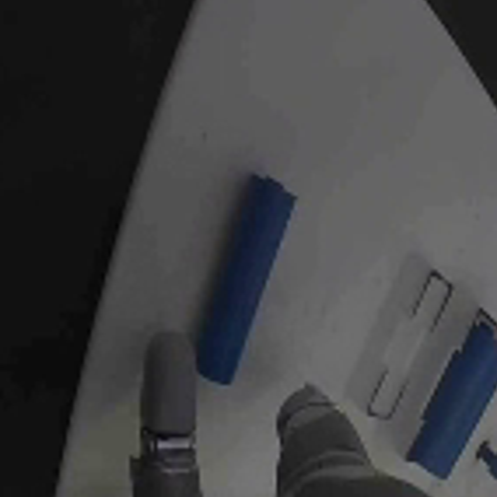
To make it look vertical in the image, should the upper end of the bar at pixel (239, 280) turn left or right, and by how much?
turn it 18° left

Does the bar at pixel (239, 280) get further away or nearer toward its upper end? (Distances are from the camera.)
nearer

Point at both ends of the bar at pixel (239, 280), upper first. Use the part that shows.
(272, 181) and (207, 379)

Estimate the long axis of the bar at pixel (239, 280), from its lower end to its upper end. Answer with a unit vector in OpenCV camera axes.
[0.38, -0.92, -0.10]

